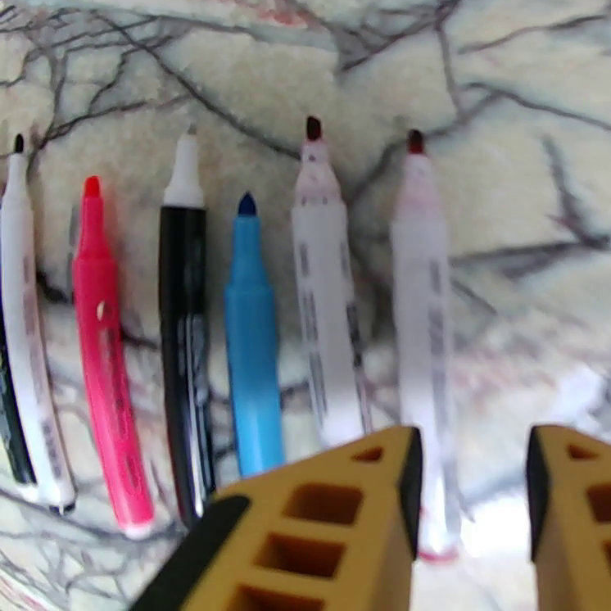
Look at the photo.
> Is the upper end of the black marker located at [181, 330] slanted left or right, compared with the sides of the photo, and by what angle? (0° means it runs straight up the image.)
left by 2 deg
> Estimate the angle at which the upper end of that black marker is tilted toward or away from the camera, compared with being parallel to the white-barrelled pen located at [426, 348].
toward the camera by 4 deg
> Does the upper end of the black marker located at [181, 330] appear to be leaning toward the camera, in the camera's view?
yep
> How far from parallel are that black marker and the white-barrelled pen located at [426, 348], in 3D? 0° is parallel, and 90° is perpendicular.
5 deg
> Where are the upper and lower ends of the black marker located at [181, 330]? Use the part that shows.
[190, 127] and [203, 526]
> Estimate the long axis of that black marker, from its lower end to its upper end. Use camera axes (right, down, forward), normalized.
x=0.02, y=-0.99, z=-0.11
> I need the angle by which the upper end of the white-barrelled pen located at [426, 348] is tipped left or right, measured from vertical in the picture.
left by 5 deg
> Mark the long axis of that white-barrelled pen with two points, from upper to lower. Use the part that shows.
[413, 130] and [447, 558]
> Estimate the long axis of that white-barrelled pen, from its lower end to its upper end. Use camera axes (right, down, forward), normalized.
x=-0.05, y=-1.00, z=-0.06
